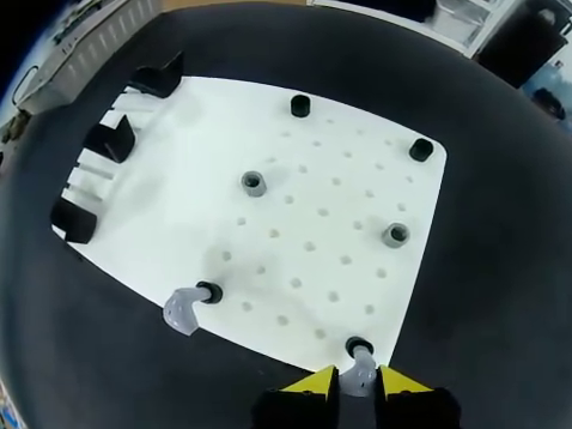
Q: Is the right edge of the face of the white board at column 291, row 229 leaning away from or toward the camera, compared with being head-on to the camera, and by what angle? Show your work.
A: Normal (right, down, forward): x=-0.08, y=-0.33, z=-0.94
Result: 4° toward
